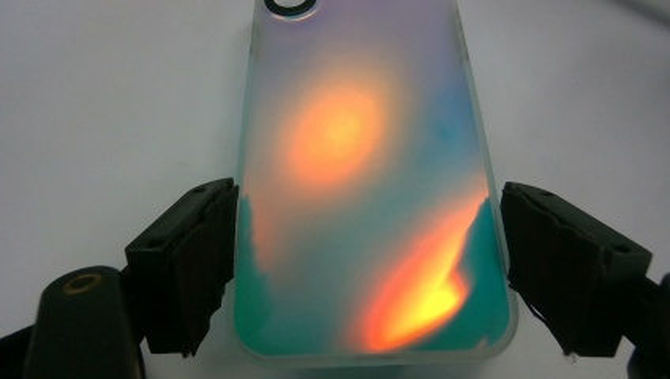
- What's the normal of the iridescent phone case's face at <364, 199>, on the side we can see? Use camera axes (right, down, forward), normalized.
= [-0.03, -0.35, -0.94]
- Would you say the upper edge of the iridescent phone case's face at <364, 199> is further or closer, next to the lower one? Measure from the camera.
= Further.
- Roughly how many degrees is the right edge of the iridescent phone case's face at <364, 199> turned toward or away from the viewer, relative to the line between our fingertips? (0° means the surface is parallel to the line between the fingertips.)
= Toward by 2°.
